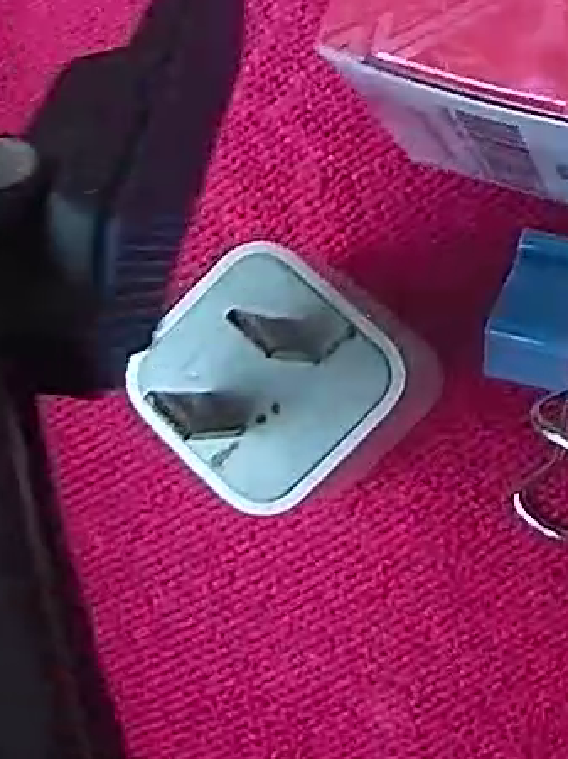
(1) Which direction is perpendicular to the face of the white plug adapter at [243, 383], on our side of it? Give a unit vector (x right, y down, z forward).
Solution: (-0.29, 0.02, -0.96)
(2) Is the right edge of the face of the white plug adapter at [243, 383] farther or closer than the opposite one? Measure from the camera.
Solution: Closer.
